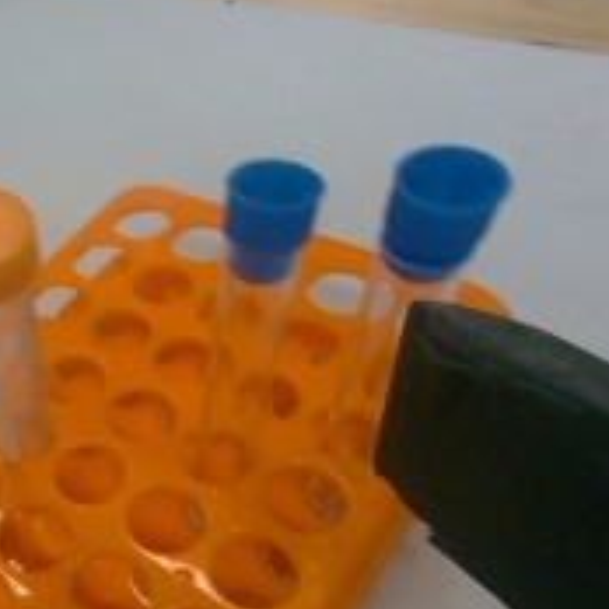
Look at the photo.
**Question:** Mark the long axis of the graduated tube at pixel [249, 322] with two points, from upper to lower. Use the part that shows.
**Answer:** [280, 160] and [218, 480]

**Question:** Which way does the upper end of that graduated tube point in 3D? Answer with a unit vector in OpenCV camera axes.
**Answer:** x=0.16, y=-0.66, z=-0.74

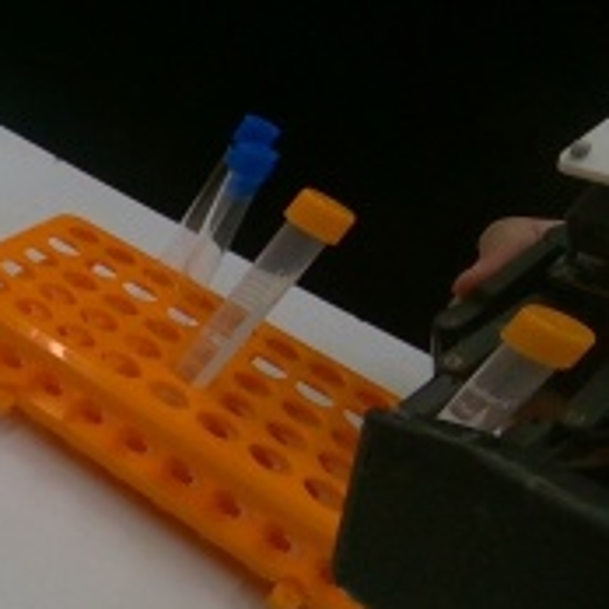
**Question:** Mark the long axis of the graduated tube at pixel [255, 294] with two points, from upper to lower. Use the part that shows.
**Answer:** [331, 198] and [186, 380]

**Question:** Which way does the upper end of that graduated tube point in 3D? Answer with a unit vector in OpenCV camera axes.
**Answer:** x=0.58, y=-0.77, z=-0.27

